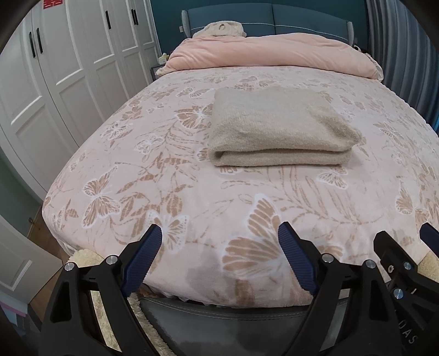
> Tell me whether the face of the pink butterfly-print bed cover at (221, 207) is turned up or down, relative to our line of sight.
Up.
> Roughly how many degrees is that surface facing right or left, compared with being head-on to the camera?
7 deg left.
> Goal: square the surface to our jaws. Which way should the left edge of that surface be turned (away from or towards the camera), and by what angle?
Turn it 7 deg towards the camera.
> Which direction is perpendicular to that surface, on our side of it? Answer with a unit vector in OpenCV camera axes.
[-0.11, -0.66, -0.74]
